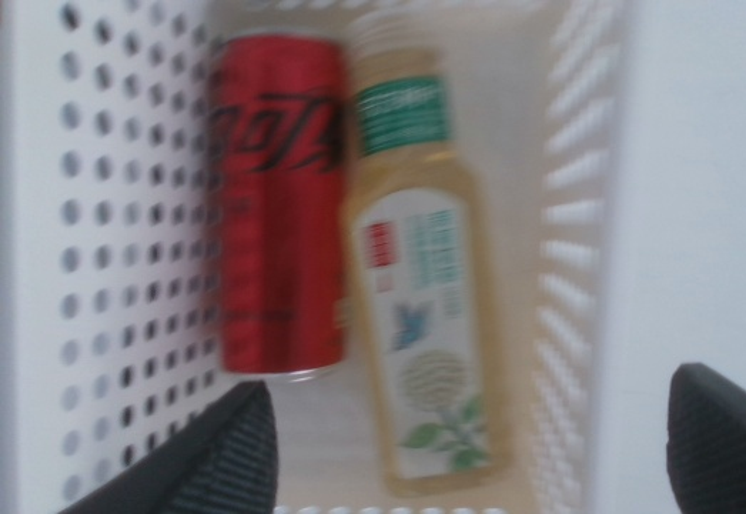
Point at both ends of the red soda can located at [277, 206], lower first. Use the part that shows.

[272, 373] and [282, 33]

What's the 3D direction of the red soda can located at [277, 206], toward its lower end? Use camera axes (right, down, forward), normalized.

(-0.03, 1.00, 0.02)

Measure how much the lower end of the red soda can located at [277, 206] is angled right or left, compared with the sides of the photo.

left by 2°

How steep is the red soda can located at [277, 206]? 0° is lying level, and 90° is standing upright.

0°

